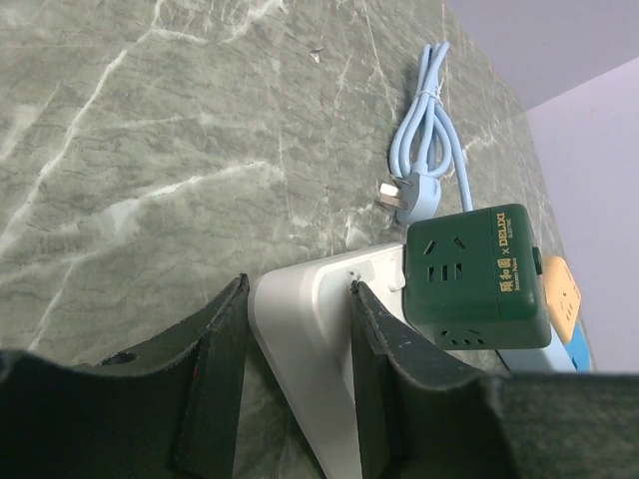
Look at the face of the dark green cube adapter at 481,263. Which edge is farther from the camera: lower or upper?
The upper edge
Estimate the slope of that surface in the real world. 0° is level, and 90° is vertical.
69°
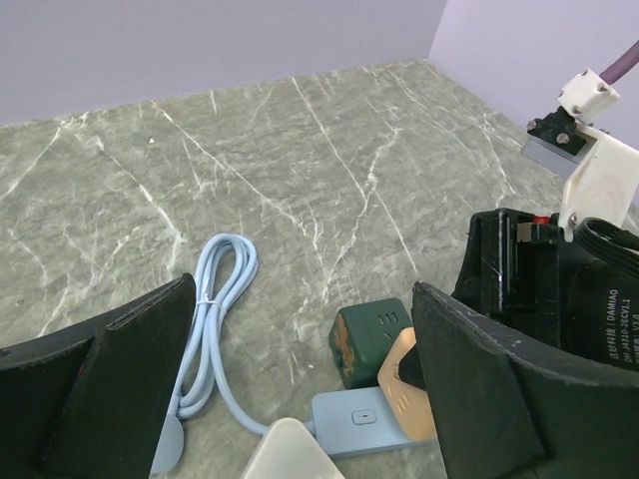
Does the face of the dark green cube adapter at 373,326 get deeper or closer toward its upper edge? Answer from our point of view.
Deeper
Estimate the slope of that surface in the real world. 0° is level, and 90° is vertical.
2°
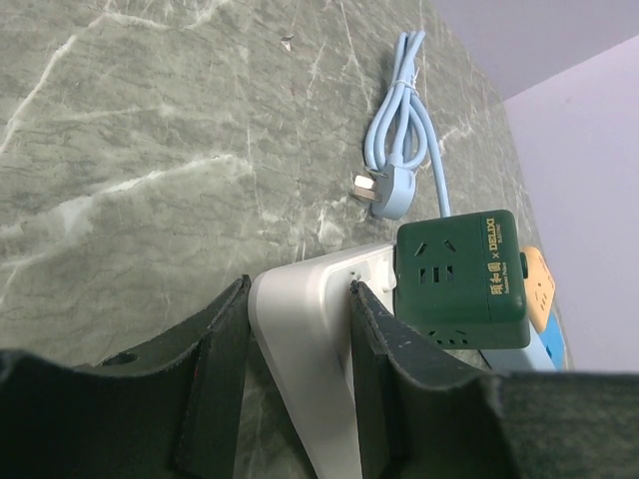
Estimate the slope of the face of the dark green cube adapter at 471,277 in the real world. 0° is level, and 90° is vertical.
71°
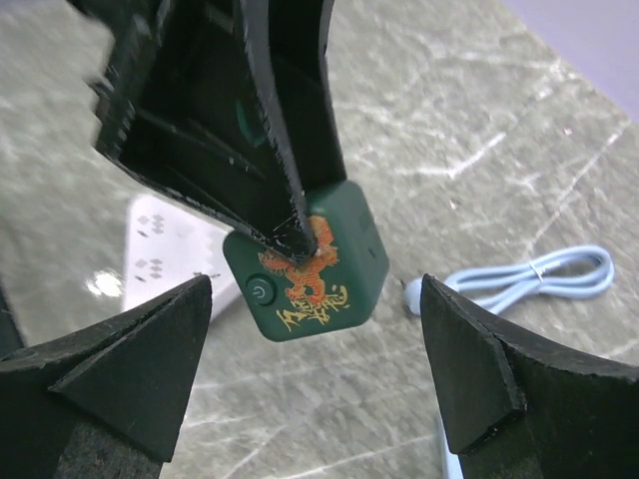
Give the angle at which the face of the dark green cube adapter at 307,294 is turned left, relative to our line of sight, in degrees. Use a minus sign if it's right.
19
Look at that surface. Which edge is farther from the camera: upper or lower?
The lower edge
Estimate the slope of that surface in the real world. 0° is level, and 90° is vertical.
47°
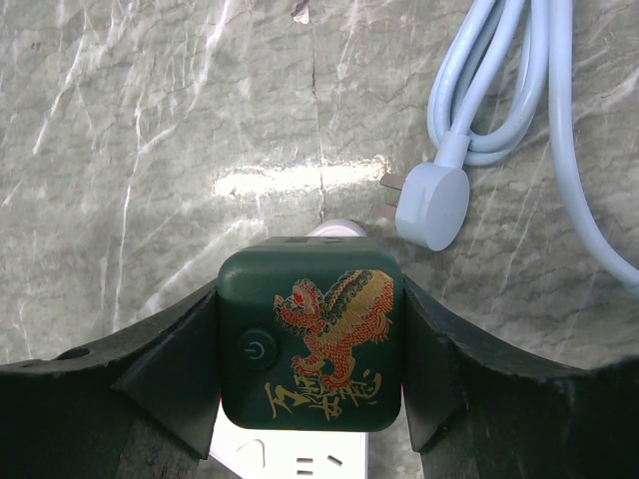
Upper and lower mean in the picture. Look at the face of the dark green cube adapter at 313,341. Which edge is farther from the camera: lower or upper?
The lower edge
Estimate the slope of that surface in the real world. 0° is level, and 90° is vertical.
12°
